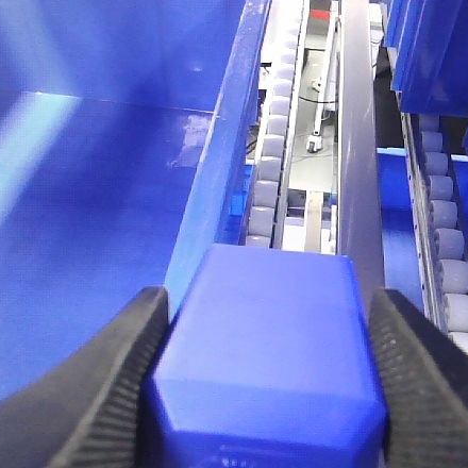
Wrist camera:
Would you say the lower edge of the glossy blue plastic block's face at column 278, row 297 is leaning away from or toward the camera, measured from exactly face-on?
Toward
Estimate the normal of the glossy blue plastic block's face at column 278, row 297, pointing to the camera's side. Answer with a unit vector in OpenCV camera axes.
x=0.04, y=-0.93, z=-0.35
